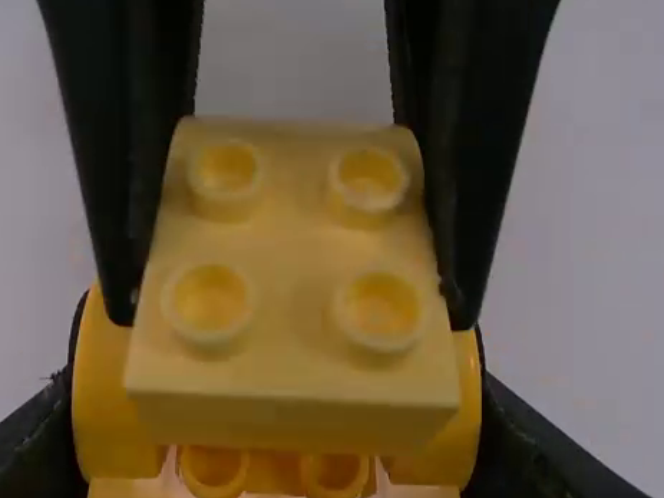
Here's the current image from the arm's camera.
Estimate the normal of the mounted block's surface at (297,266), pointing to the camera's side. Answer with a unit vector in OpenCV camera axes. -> x=0.07, y=-0.49, z=-0.87
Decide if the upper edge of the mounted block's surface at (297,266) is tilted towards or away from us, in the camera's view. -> Away.
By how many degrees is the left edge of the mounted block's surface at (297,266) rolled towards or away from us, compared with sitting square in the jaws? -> Away by 2 degrees.
